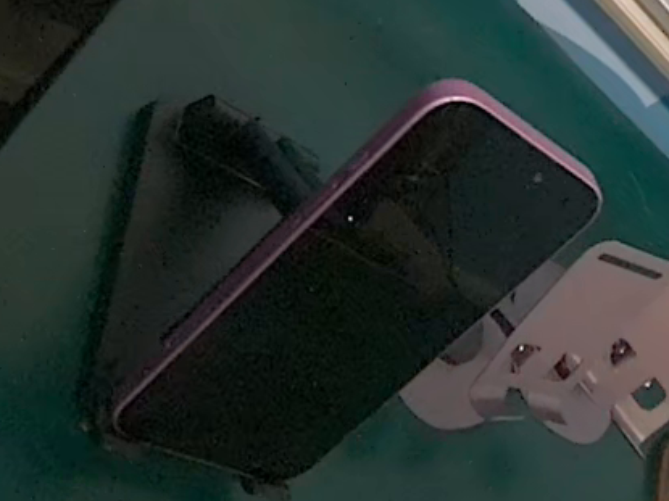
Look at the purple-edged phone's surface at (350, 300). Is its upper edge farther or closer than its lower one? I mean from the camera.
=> closer
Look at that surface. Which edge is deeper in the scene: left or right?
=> the right edge
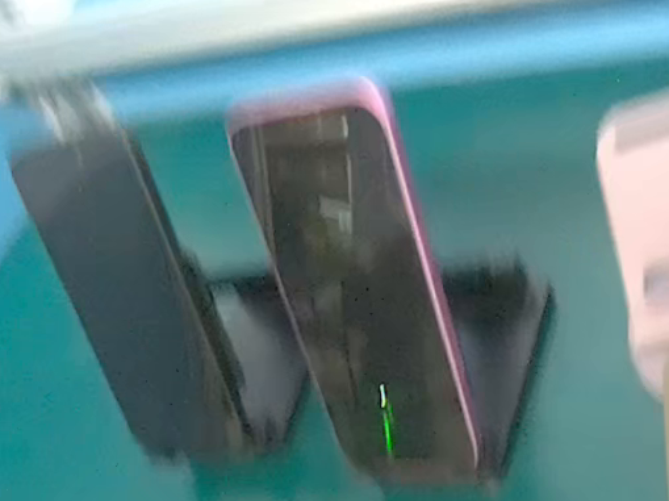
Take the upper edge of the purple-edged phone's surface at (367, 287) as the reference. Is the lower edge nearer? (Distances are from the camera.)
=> no
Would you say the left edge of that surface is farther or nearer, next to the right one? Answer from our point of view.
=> farther
